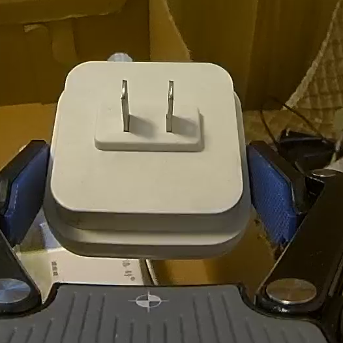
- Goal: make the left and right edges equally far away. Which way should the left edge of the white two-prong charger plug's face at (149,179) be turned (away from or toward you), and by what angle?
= turn it 2 degrees toward me
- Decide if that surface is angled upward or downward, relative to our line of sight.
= up
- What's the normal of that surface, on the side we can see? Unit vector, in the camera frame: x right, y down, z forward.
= [0.01, -0.54, -0.84]
